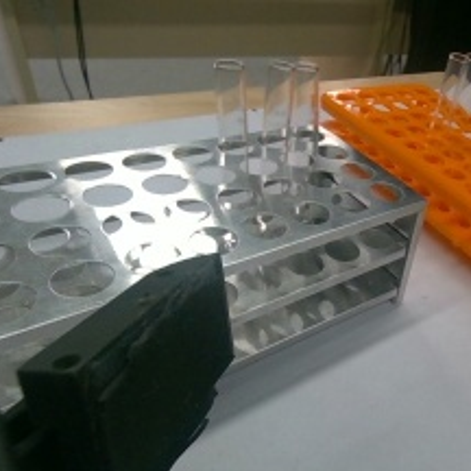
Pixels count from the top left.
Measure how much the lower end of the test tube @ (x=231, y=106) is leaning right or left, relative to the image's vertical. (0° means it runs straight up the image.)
3° right
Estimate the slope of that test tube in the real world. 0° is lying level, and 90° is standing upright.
87°
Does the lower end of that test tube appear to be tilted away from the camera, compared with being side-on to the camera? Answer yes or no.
yes
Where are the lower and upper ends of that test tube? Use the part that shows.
(x=233, y=151) and (x=228, y=59)
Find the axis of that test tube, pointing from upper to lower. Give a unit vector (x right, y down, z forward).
[0.03, 0.76, 0.65]
